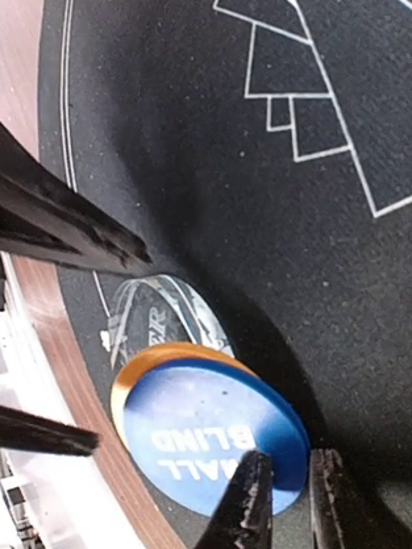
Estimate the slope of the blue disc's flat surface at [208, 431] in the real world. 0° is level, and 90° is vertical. 29 deg
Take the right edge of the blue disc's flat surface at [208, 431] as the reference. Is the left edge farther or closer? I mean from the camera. farther
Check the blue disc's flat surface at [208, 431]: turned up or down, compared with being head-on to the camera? down
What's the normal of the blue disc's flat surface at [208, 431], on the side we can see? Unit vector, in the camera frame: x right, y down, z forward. (-0.41, 0.25, -0.88)
